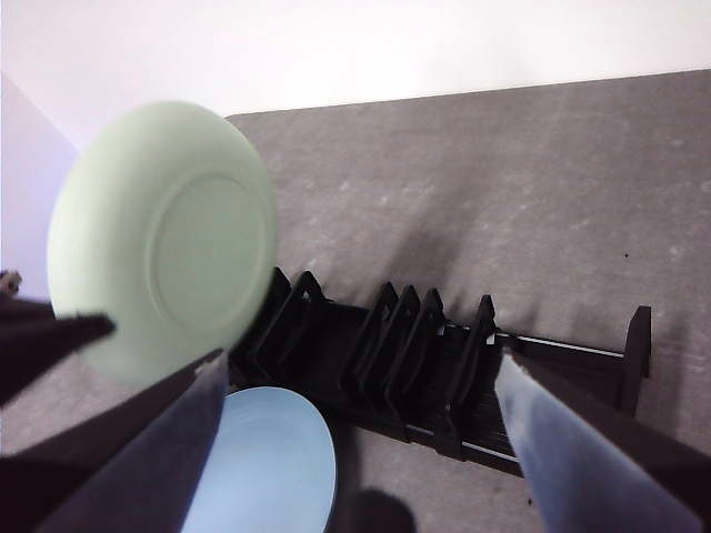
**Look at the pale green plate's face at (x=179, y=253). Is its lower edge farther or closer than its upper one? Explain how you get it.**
Normal (right, down, forward): [0.89, 0.16, -0.44]
Result: farther

